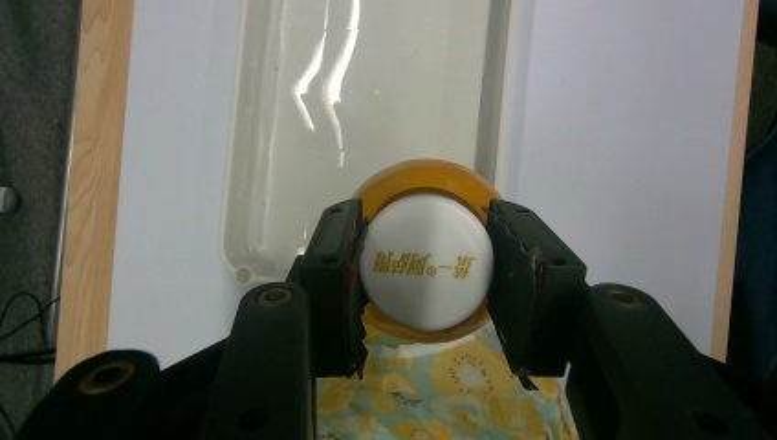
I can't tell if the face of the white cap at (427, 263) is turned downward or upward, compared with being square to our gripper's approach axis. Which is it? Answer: up
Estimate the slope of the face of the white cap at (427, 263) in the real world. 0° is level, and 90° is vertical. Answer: 6°
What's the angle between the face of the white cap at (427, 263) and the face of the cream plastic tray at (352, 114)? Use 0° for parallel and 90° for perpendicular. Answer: 6°
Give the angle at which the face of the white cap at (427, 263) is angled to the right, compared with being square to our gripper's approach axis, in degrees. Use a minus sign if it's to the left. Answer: -4
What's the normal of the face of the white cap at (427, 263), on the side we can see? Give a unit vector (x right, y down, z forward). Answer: (-0.06, 0.04, -1.00)
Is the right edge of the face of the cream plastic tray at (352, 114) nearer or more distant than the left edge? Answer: nearer
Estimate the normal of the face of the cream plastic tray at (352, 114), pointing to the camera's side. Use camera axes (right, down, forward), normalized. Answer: (-0.15, 0.00, -0.99)
